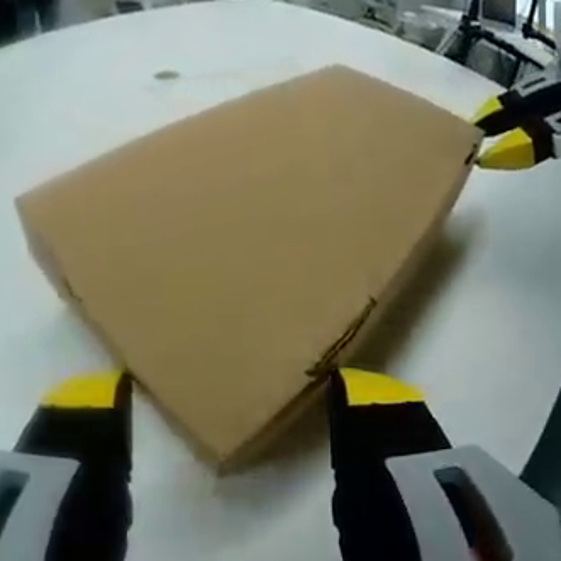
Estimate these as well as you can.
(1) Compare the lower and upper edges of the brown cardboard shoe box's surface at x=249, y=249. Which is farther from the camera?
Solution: upper
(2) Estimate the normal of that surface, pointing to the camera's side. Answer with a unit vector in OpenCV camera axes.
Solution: (0.15, -0.58, -0.80)
